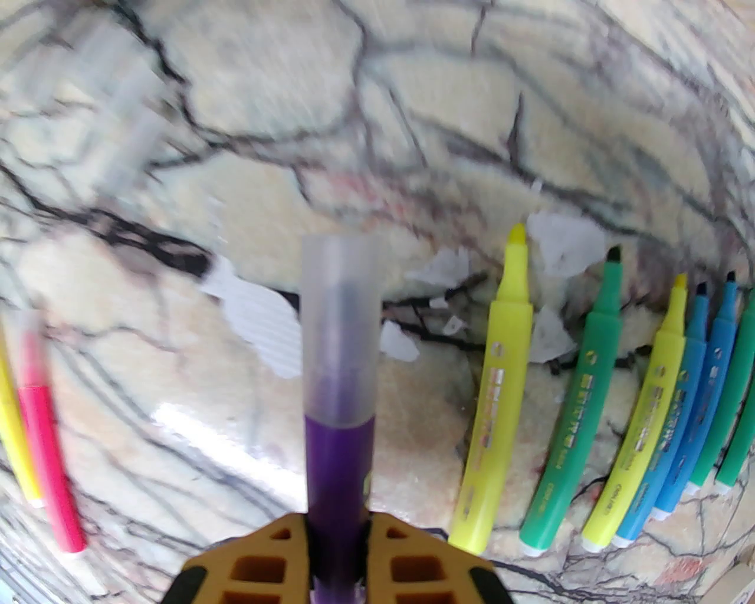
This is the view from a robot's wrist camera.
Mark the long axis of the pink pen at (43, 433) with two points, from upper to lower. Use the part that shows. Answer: (31, 309) and (76, 552)
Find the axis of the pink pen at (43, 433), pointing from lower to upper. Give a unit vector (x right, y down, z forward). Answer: [-0.06, -1.00, 0.04]
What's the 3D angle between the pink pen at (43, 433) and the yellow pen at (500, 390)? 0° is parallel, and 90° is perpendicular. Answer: 10 degrees
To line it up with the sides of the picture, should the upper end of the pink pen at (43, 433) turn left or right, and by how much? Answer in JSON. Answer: {"turn": "right", "degrees": 11}
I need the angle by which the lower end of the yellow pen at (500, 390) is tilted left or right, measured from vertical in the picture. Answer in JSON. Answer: {"direction": "left", "degrees": 10}
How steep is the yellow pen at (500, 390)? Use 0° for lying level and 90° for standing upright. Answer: 1 degree
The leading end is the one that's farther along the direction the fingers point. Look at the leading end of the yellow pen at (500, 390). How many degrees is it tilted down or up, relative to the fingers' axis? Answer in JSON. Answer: {"direction": "up", "degrees": 63}
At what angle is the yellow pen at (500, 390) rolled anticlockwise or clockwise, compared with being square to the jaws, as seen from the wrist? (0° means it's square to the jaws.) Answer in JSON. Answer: {"direction": "clockwise", "degrees": 8}
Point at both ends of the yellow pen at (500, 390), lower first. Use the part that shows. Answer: (462, 551) and (517, 223)
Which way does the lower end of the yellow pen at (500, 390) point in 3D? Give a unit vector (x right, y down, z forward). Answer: [-0.11, 0.99, -0.01]
